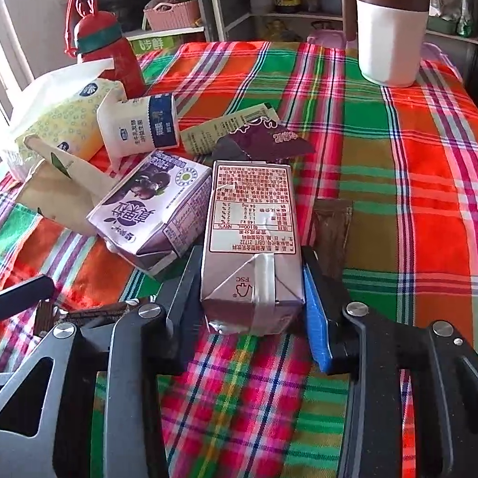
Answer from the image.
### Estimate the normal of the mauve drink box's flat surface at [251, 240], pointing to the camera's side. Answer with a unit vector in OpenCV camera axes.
x=-0.01, y=-0.49, z=-0.87

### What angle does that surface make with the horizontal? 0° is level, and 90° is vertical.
9°

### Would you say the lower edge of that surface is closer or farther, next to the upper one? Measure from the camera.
closer

